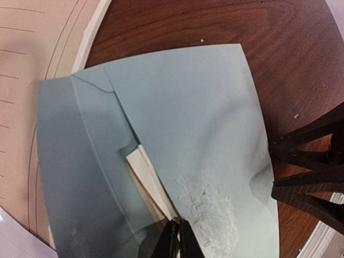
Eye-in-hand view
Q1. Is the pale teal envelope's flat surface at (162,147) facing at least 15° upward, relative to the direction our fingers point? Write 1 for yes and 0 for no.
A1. 1

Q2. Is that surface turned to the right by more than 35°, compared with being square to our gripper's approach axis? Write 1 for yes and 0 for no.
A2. 0

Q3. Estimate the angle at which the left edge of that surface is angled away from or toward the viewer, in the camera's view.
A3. 19° toward

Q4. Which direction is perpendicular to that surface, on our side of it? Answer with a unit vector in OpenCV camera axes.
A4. (0.38, -0.03, -0.93)

